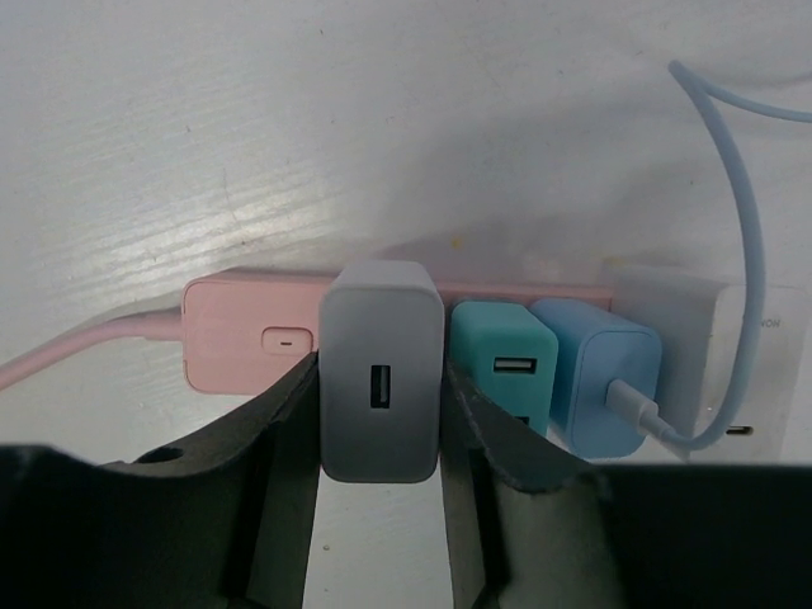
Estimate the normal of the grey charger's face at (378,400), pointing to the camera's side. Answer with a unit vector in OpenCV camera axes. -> x=0.04, y=0.22, z=-0.97
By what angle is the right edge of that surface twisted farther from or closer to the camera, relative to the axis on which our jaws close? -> farther by 3°
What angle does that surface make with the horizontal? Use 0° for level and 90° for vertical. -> 3°
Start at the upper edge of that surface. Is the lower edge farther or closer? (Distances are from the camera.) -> farther
